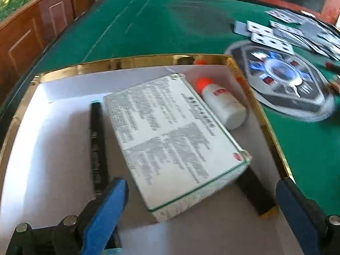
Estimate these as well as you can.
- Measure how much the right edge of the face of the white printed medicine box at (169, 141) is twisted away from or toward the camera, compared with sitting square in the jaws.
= 5° away from the camera
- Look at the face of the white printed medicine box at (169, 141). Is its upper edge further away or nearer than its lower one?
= Further away
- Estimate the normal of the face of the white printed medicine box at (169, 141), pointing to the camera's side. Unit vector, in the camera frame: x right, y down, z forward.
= (-0.03, -0.57, -0.82)
